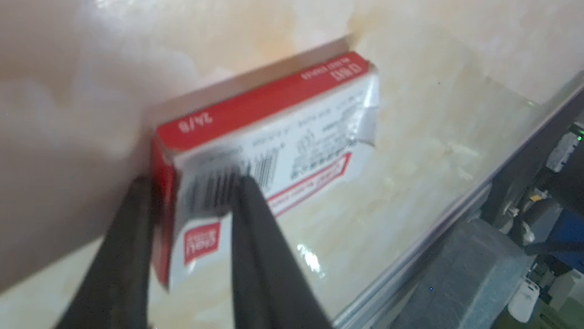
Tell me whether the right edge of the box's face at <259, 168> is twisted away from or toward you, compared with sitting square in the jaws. Away
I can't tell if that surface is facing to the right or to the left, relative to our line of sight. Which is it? Right
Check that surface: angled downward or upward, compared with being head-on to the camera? Down
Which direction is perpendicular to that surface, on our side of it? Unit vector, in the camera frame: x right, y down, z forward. x=0.63, y=0.62, z=-0.47
